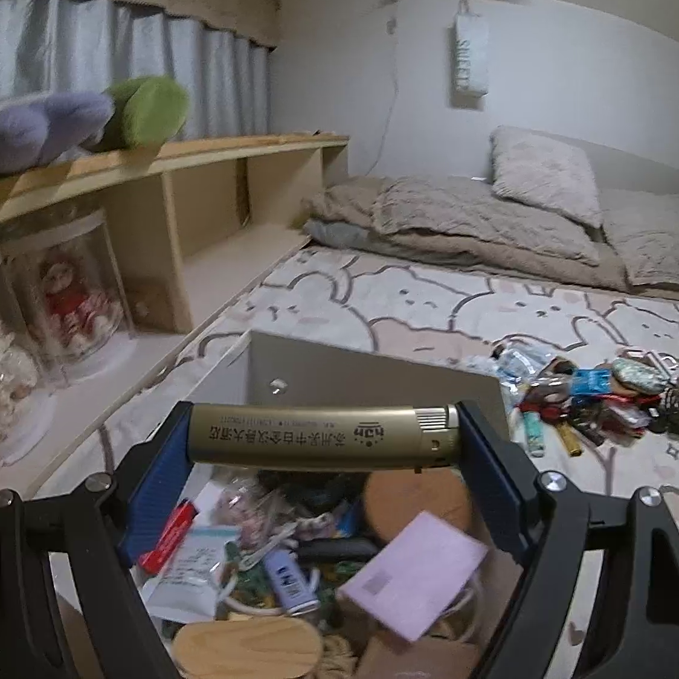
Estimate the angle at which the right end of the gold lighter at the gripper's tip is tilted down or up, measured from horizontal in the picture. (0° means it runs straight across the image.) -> 0 degrees.
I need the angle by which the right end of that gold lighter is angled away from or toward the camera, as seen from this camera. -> 2 degrees toward.
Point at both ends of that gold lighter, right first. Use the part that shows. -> (459, 434) and (188, 434)
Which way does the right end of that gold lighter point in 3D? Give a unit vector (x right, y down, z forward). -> x=1.00, y=-0.01, z=0.00
